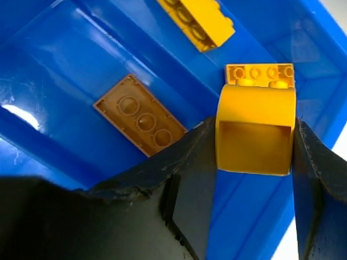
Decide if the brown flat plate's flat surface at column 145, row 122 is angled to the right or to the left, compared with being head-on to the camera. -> to the right
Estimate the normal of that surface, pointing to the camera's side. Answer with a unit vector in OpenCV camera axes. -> x=0.22, y=0.05, z=-0.97
